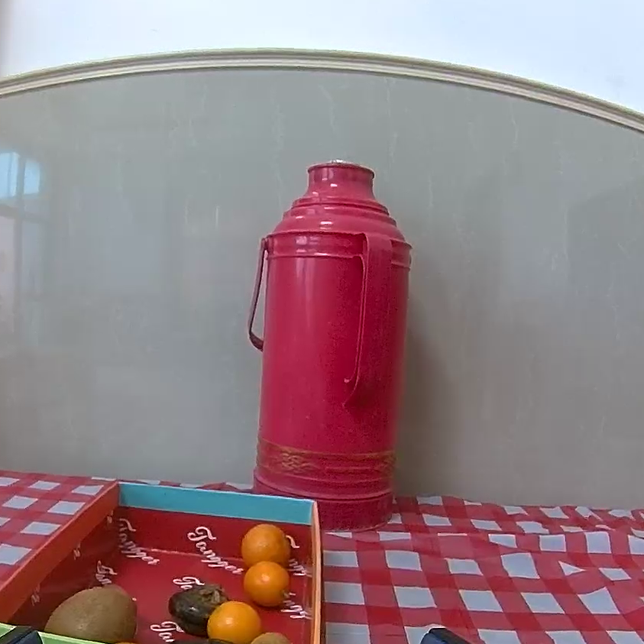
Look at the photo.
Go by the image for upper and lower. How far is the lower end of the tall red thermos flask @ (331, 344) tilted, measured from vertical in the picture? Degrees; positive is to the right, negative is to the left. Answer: -2
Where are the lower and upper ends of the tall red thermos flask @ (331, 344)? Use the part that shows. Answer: (323, 528) and (333, 161)
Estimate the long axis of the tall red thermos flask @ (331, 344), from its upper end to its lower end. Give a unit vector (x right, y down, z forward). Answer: (-0.03, 1.00, -0.01)
